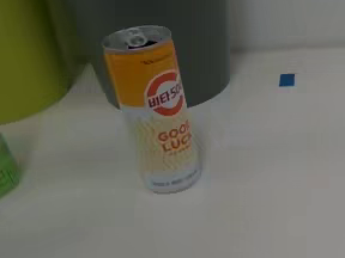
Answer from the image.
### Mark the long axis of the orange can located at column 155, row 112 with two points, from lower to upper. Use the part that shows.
column 179, row 190 and column 128, row 28

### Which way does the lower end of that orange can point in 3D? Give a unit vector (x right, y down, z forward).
x=0.24, y=0.85, z=0.48

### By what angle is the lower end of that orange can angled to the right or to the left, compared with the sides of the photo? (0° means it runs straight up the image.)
17 degrees to the right

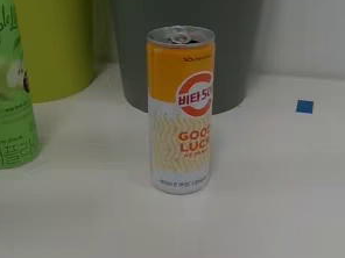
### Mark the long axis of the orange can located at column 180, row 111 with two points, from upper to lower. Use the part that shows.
column 182, row 25 and column 178, row 193

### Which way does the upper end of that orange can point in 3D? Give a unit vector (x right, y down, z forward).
x=0.01, y=-0.89, z=-0.45

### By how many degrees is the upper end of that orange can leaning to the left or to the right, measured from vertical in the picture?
1 degree to the right

